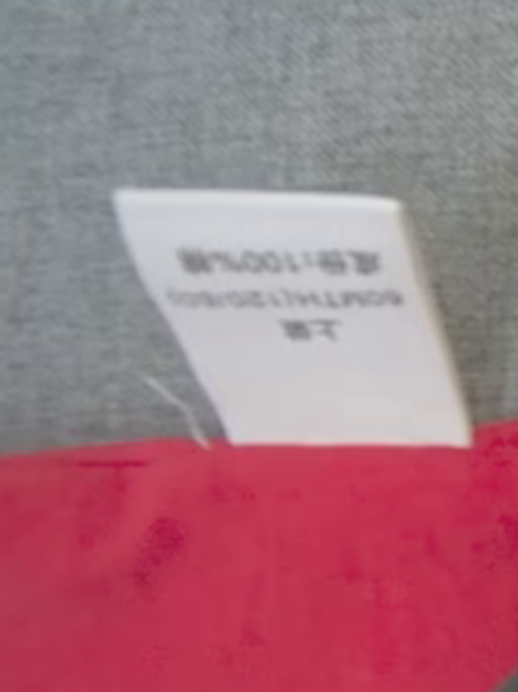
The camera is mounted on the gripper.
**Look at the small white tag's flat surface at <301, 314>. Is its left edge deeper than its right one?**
Yes.

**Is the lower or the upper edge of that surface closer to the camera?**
The upper edge.

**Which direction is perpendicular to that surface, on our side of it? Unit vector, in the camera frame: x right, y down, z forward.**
[-0.33, 0.67, -0.67]

